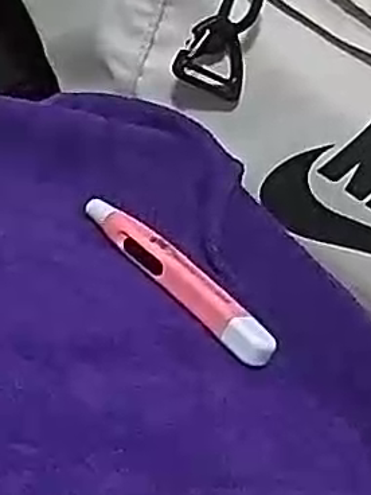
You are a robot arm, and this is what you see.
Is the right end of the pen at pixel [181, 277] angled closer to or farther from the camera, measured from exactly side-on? closer to the camera
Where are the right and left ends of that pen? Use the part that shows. [268, 360] and [88, 201]
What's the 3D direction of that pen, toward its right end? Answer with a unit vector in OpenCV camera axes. (0.68, 0.56, -0.47)
